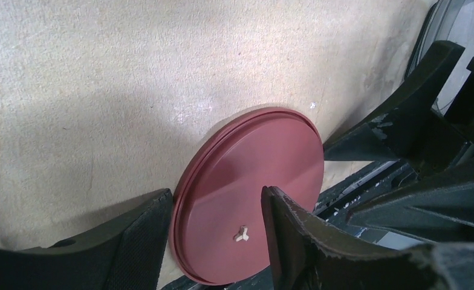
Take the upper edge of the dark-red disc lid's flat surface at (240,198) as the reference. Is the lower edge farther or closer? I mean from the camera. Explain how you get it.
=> Normal (right, down, forward): [0.58, 0.33, -0.74]
Result: farther
